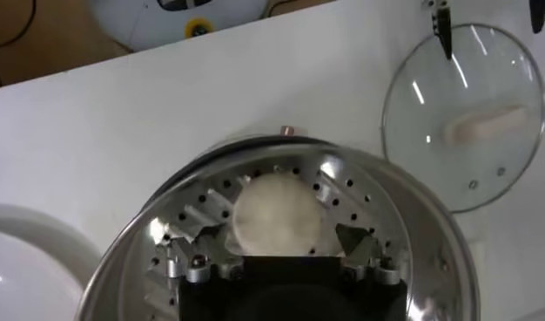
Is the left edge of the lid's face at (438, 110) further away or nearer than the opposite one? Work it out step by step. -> Normal (right, down, forward): [0.18, 0.14, -0.97]
Result: nearer
